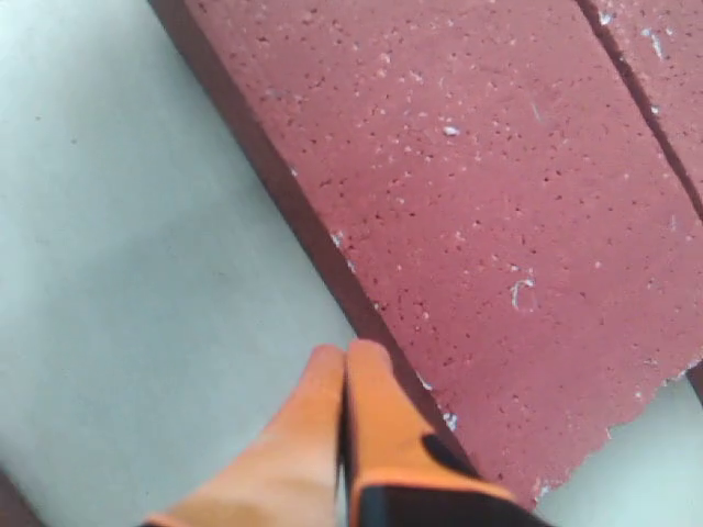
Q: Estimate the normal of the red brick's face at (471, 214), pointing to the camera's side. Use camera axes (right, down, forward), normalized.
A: (0.24, -0.03, -0.97)
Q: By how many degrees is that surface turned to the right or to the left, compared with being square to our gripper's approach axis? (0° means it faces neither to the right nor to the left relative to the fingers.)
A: right by 14 degrees
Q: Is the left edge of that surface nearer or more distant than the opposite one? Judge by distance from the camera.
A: nearer
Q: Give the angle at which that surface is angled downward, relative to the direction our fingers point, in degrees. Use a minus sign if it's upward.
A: -25
